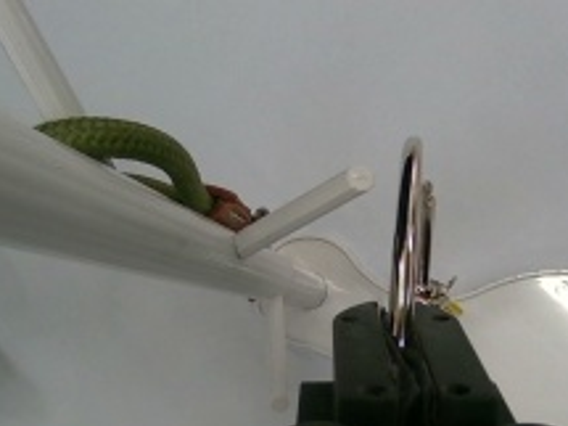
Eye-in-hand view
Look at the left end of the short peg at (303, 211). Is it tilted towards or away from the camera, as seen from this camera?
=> away
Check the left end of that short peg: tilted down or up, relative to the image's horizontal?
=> down
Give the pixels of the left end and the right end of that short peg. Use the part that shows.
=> (235, 249) and (371, 173)
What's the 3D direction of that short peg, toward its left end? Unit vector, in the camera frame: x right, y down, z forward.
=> (-0.63, 0.36, 0.69)
